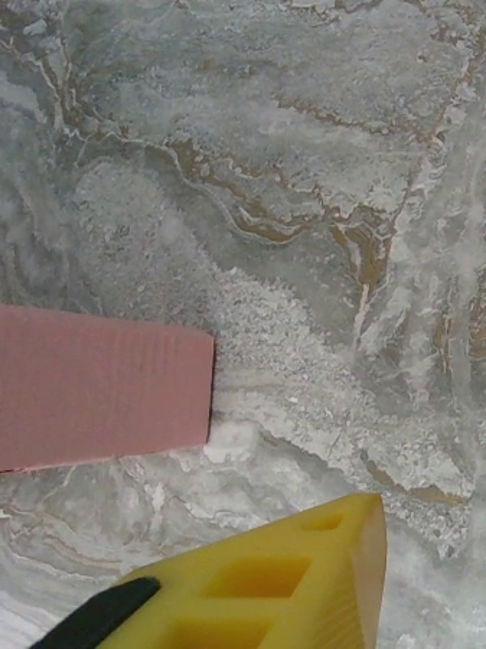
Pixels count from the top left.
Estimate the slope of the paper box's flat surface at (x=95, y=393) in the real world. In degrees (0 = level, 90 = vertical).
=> 89°
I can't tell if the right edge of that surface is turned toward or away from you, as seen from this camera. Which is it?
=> away
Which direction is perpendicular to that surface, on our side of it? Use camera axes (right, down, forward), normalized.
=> (0.78, 0.03, -0.63)
